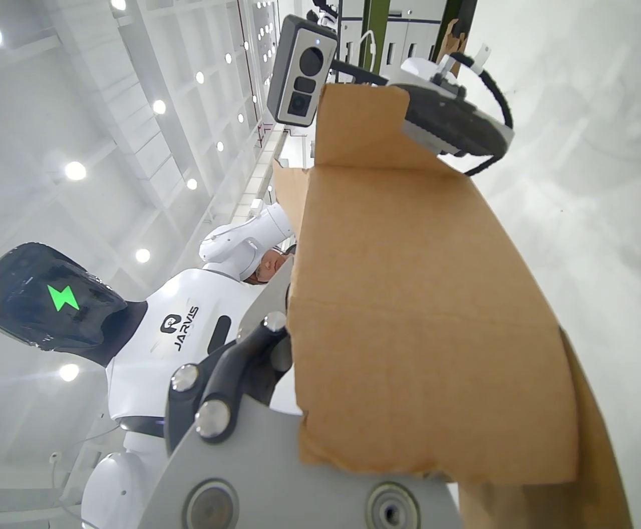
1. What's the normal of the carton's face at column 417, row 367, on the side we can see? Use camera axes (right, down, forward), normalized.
(0.02, -0.41, -0.91)
